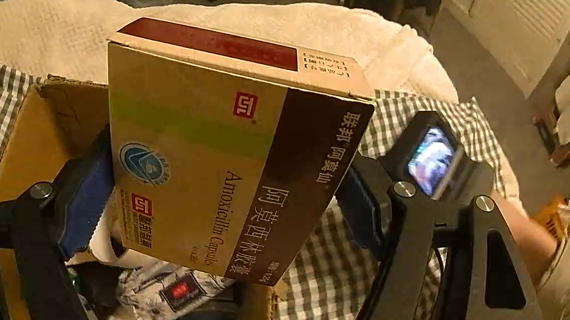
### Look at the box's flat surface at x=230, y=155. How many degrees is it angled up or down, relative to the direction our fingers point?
4° down.

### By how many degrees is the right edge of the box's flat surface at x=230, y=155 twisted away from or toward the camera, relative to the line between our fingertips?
11° toward.

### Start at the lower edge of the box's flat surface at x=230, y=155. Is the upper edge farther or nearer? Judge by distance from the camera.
Nearer.

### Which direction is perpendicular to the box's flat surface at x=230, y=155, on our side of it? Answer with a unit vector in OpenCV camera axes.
x=0.00, y=0.64, z=-0.77

